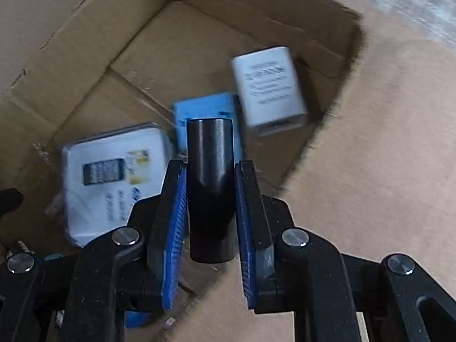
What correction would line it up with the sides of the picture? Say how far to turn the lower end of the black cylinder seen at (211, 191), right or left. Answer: Turn it 2° left.
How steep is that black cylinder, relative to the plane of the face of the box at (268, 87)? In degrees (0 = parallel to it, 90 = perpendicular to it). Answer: 20°.
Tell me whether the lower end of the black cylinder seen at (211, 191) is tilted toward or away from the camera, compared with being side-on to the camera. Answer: Away.
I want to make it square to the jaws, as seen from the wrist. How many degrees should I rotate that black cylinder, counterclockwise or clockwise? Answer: Turn it 2° clockwise.
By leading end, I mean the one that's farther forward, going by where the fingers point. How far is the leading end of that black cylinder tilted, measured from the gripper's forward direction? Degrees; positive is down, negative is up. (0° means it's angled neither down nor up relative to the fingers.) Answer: -68
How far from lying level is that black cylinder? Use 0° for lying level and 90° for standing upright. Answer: 21°.
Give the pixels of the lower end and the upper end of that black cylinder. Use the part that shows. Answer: (213, 263) and (209, 118)
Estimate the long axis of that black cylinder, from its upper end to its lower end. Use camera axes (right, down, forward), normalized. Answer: x=0.03, y=0.99, z=0.14
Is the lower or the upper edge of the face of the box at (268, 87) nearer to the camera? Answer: Lower.
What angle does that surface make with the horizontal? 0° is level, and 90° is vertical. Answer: 2°.
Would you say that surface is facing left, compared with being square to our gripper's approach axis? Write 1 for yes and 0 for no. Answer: 1
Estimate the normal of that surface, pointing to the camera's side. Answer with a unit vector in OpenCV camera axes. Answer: x=-0.15, y=-0.20, z=-0.97
